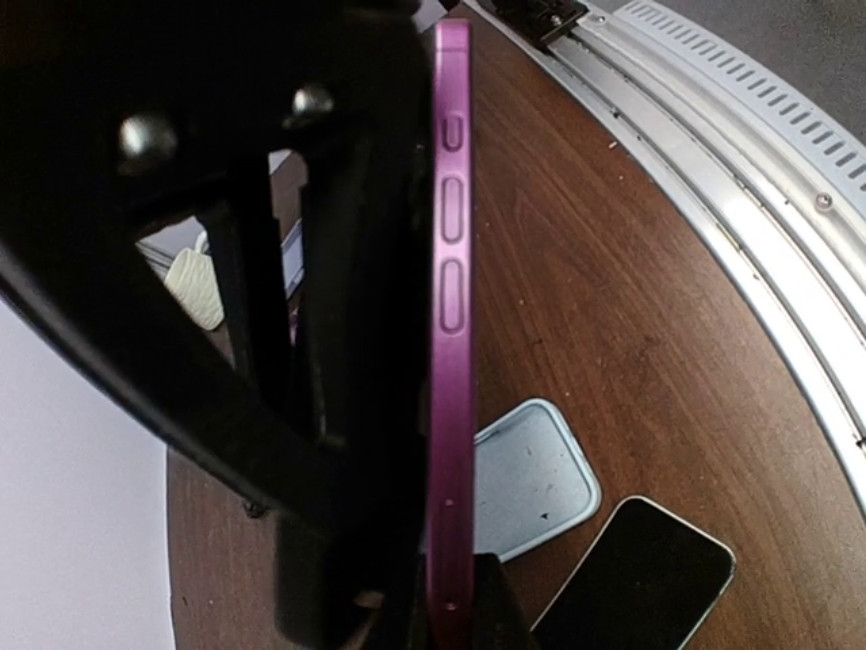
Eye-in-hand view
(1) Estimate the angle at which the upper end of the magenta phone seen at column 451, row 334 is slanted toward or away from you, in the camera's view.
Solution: 2 deg away
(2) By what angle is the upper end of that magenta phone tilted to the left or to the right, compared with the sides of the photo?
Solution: 0 deg
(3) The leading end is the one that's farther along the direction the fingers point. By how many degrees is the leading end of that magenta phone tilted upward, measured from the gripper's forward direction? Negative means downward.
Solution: 65
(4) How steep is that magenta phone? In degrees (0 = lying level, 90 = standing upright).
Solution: 18 deg
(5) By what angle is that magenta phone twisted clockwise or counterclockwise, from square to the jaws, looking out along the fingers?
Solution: 0 deg
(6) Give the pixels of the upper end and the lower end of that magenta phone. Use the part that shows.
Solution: column 452, row 19 and column 447, row 649
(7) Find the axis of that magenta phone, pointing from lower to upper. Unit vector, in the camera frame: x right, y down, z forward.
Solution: [0.01, -1.00, 0.04]
